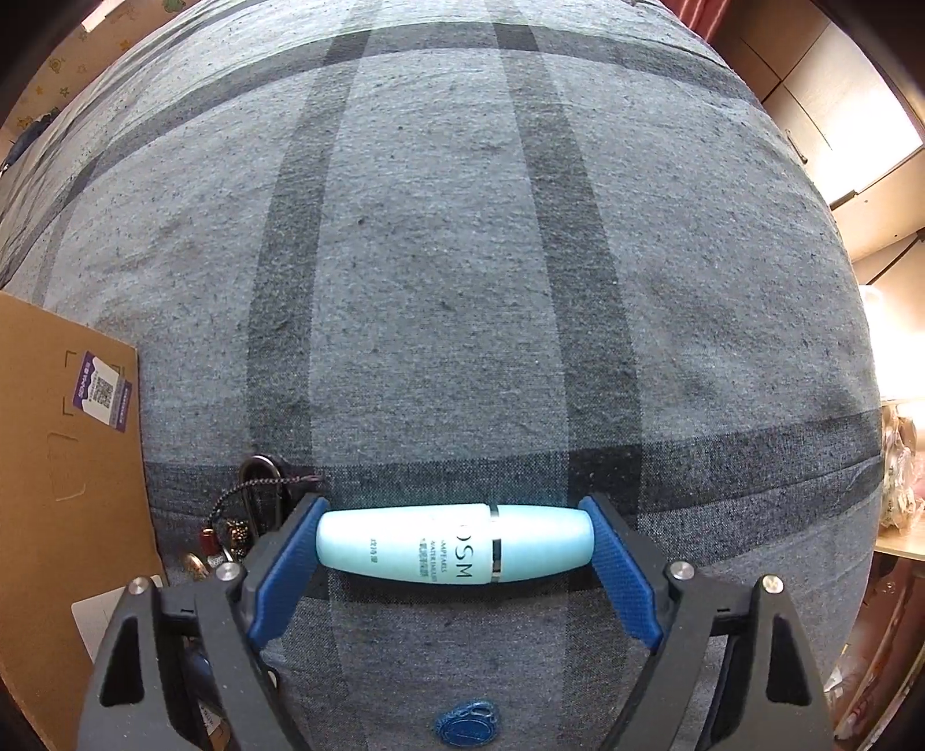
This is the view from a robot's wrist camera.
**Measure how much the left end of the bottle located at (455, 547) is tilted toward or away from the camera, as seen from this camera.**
1 deg away

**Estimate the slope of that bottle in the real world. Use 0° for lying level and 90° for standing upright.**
1 deg

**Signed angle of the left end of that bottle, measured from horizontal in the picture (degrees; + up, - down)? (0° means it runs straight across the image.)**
1

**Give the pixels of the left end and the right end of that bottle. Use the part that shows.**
(316, 537) and (593, 541)

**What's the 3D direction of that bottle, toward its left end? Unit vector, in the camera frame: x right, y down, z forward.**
(-1.00, -0.01, -0.01)

